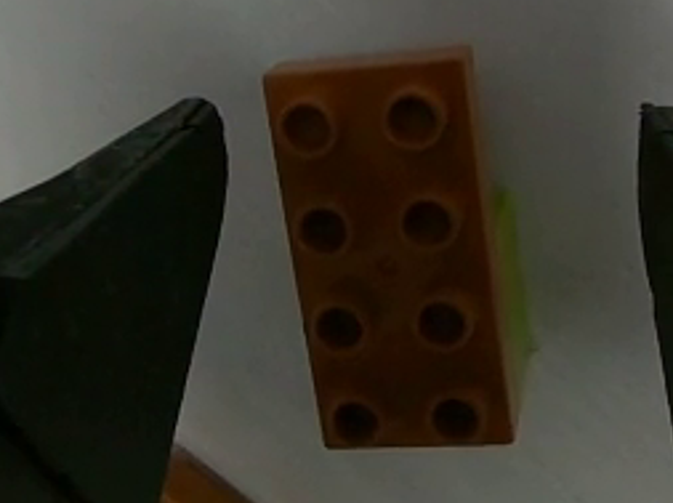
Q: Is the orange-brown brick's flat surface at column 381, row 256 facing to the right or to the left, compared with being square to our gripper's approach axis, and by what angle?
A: 6 degrees to the left.
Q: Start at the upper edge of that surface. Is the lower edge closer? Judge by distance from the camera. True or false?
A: False.
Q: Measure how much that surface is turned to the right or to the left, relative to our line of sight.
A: 10 degrees to the left.
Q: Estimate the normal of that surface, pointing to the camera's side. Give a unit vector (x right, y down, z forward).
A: (-0.21, 0.37, -0.91)
